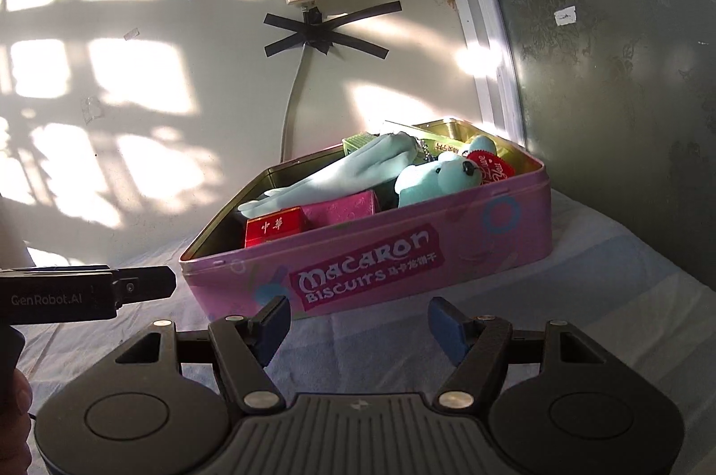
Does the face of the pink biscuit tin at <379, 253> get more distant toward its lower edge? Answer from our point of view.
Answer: Yes
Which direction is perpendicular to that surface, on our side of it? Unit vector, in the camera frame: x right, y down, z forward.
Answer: [-0.01, 0.45, -0.89]
